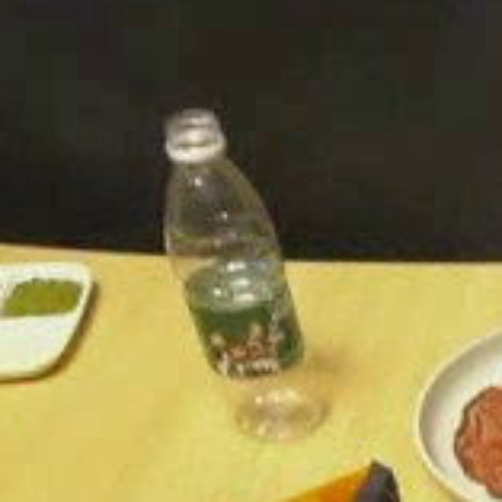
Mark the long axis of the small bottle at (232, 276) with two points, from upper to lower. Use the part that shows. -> (186, 111) and (288, 438)
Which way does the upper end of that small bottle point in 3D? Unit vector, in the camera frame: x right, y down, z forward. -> (-0.22, -0.91, -0.35)
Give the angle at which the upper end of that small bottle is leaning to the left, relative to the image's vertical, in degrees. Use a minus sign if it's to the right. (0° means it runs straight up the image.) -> 17
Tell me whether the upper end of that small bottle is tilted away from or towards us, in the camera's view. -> towards us
